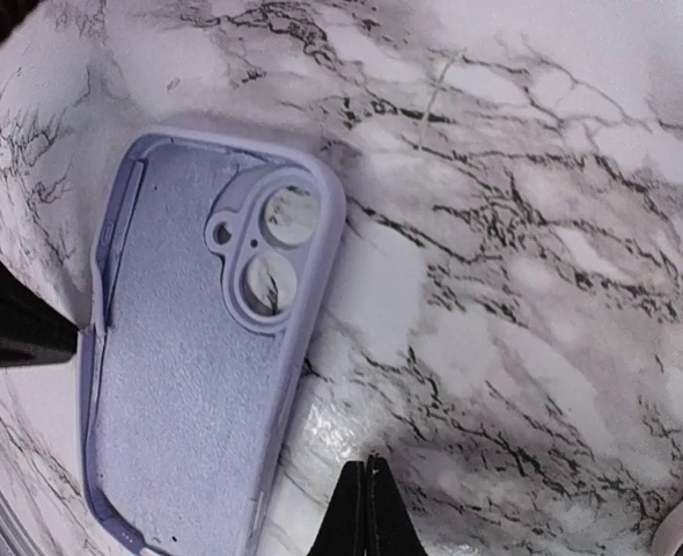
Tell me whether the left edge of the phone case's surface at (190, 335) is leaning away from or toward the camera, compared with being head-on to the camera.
Away
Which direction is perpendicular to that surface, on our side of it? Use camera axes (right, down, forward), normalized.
[-0.28, 0.03, -0.96]
